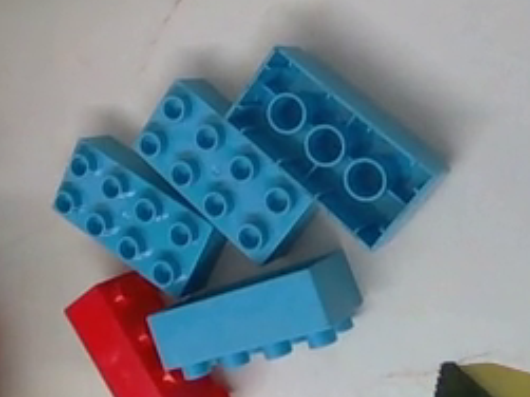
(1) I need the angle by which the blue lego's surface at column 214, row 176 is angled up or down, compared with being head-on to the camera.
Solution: 8 degrees down
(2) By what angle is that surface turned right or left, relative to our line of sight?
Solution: 29 degrees left
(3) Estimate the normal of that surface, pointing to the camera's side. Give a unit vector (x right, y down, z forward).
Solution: (-0.43, 0.14, -0.89)
